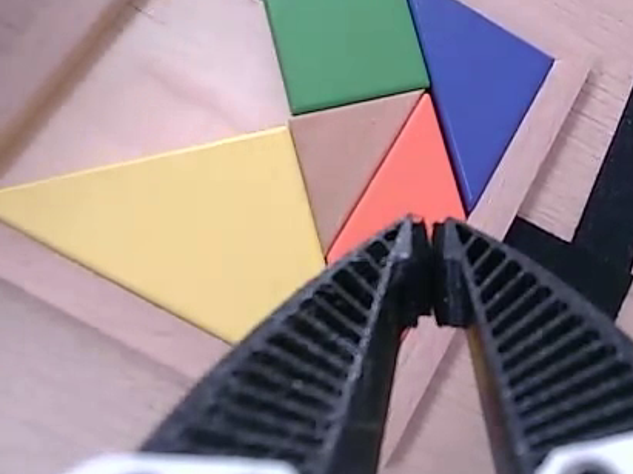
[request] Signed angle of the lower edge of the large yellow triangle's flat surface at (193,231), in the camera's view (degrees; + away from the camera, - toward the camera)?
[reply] -6
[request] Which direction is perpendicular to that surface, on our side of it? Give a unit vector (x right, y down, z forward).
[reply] x=-0.03, y=-0.09, z=-1.00
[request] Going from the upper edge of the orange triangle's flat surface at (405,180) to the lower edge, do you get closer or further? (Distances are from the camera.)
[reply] closer
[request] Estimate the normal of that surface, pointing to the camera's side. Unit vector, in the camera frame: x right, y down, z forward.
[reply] x=0.04, y=-0.09, z=-0.99
